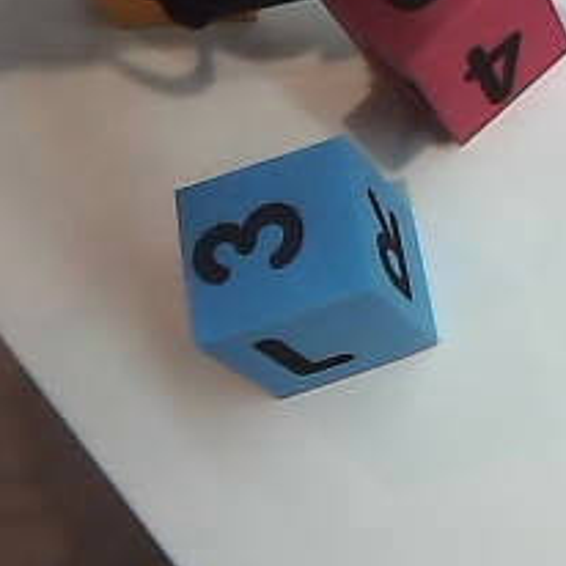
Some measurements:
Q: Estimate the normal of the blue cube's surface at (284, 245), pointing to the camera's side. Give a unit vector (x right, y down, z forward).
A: [-0.41, -0.40, -0.82]
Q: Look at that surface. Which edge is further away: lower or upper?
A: upper
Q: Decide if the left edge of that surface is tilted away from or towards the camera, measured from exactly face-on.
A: away
